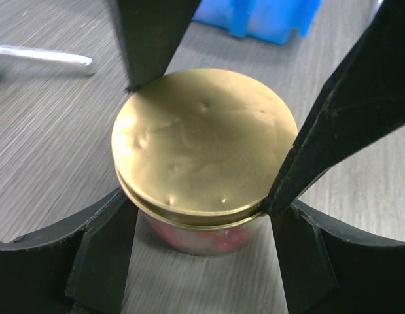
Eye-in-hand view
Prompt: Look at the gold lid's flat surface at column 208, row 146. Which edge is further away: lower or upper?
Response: the upper edge

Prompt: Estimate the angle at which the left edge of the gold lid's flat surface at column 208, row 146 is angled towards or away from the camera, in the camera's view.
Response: away from the camera by 4°

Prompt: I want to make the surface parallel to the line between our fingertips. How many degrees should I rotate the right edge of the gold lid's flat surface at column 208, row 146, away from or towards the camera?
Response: turn it away from the camera by 3°

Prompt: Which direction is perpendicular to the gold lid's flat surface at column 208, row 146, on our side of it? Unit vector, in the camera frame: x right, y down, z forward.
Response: [-0.07, -0.54, -0.84]

